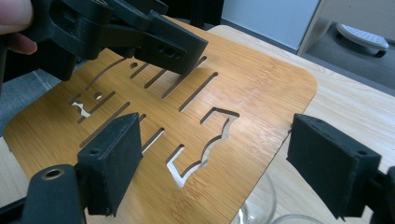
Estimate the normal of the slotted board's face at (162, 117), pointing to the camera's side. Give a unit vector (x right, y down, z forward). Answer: x=-0.16, y=-0.50, z=-0.85
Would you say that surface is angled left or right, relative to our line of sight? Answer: left
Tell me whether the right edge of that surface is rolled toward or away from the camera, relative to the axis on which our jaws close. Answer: toward the camera
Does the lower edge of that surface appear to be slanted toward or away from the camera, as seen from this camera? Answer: toward the camera
